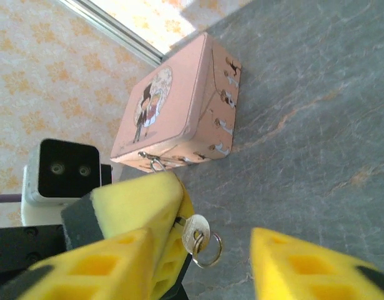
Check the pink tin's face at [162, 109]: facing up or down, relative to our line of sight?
Up.
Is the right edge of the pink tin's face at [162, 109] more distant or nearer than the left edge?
Nearer.
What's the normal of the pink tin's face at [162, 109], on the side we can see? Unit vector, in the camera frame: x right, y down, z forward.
[-0.75, -0.35, -0.56]
